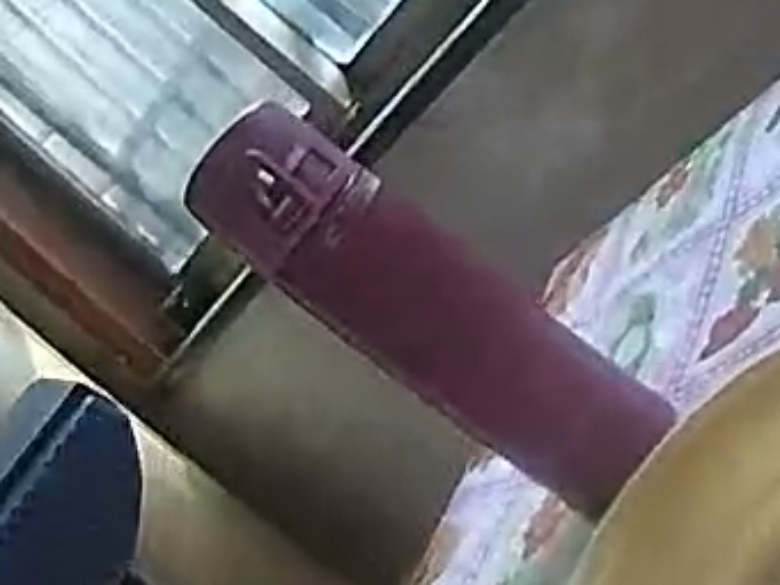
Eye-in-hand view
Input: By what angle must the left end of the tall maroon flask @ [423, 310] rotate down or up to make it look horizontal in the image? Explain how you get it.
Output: Ends: left [217, 139]; right [636, 472]
Result: Turn it down by 39°.
